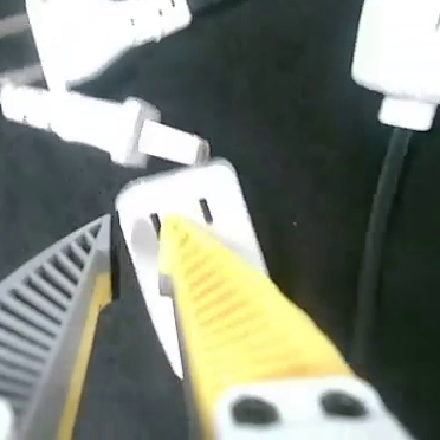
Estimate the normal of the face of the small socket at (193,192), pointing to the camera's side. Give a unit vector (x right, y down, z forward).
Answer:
[0.01, 0.22, -0.98]
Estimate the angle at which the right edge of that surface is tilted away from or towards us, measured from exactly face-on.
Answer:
2 degrees towards
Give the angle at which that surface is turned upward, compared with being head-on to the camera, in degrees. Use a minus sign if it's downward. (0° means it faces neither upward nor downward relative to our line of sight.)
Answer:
-10
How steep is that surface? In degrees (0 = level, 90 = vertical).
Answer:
5 degrees
